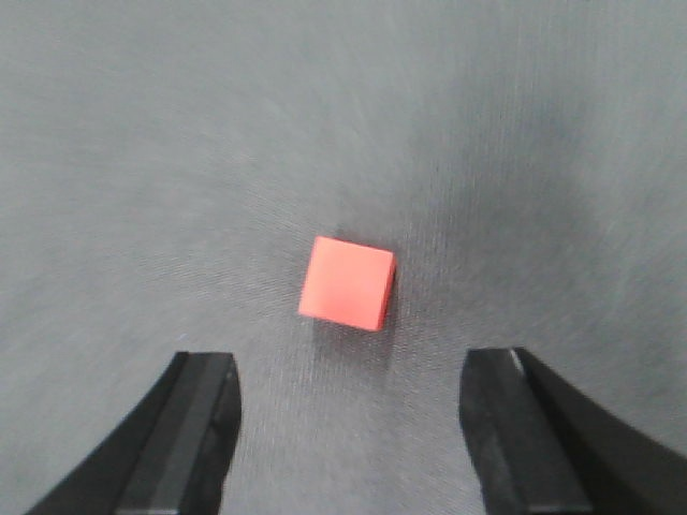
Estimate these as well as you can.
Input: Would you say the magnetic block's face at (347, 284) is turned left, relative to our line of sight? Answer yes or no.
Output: yes
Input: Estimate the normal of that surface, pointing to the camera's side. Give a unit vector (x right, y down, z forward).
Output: (-0.16, -0.15, -0.98)
